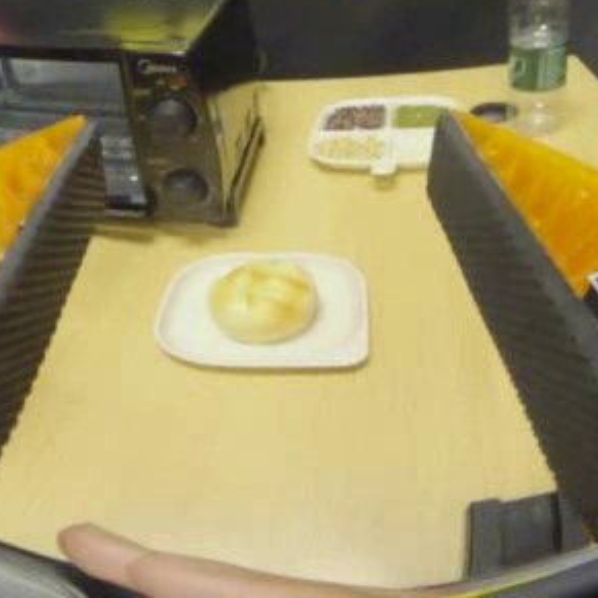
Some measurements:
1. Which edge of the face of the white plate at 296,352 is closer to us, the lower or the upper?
lower
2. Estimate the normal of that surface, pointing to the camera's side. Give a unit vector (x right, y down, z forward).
(-0.06, -0.72, -0.69)
